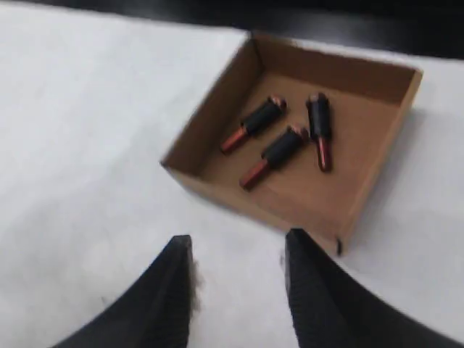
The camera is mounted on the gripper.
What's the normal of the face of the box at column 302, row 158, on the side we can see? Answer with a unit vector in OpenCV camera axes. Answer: (-0.30, -0.49, -0.82)
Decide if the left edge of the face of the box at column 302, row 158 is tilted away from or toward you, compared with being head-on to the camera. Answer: Away from me.
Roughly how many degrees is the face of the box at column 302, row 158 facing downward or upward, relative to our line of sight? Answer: 32° upward.
